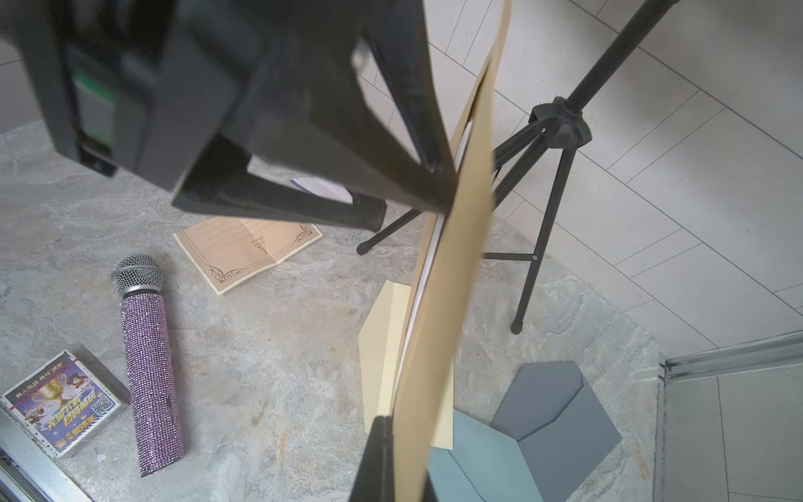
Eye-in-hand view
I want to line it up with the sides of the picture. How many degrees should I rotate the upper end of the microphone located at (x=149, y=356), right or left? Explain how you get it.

Ends: upper (x=136, y=253); lower (x=163, y=467)
Result: Turn it right by 7 degrees

